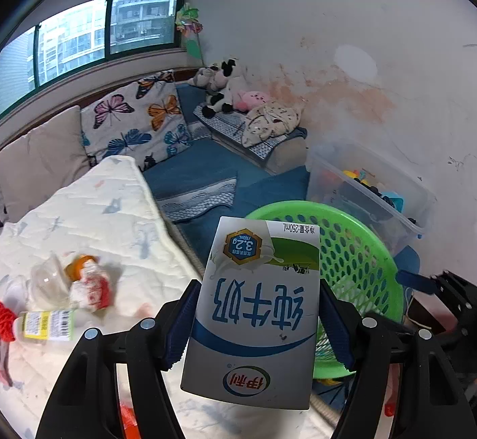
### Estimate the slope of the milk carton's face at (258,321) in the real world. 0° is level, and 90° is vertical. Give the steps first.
Normal (right, down, forward): x=-0.11, y=-0.61, z=-0.79
Up: x=0.02, y=-0.69, z=-0.72
Result: 10 deg

